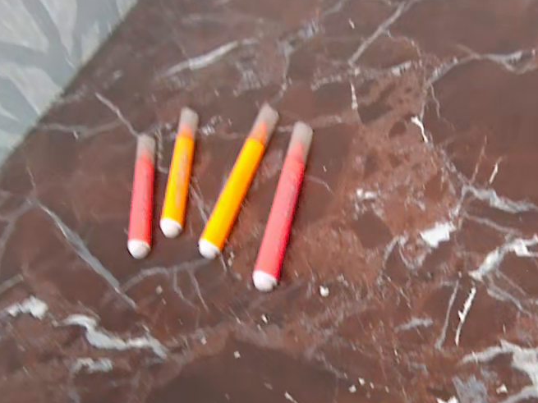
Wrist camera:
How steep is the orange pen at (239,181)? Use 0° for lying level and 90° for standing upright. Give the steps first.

Ends: upper (272,106); lower (205,257)
Axis, lower to upper (right, down, forward): [0.33, -0.79, 0.51]
Up: [-0.49, -0.60, -0.63]
Result: 0°.

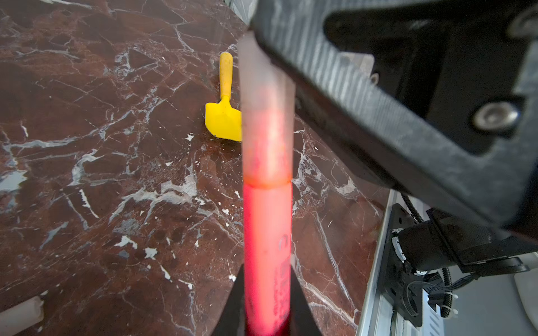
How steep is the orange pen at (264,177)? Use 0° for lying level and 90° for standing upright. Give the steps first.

Ends: lower (272,335); upper (256,32)
Axis, upper to lower (right, down, forward): [0.05, 0.98, 0.21]
Up: [0.44, -0.55, -0.71]
Result: 42°.

